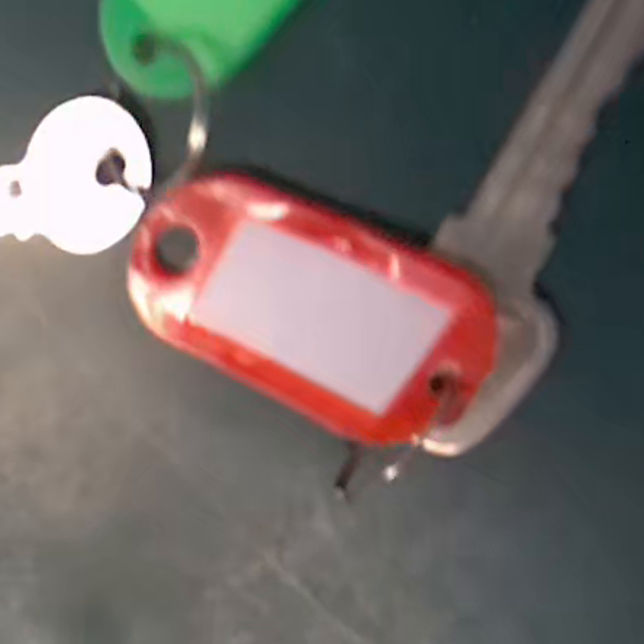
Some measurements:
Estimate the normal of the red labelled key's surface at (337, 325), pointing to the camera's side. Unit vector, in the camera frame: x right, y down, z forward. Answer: (-0.03, 0.16, -0.99)
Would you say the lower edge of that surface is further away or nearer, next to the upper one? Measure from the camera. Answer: further away
